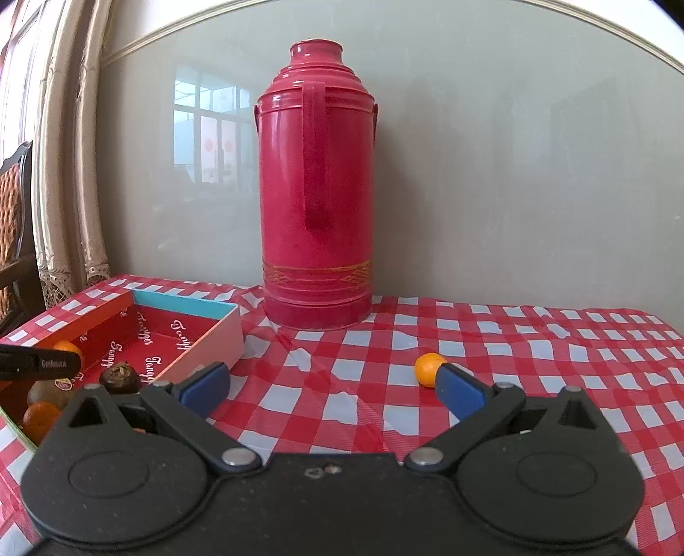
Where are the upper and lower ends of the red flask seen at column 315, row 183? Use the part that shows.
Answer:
column 313, row 39 and column 320, row 329
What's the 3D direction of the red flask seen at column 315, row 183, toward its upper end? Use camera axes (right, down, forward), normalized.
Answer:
(0.00, -0.93, -0.37)
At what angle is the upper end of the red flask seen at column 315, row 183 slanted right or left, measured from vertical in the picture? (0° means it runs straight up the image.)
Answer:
left by 1 degree
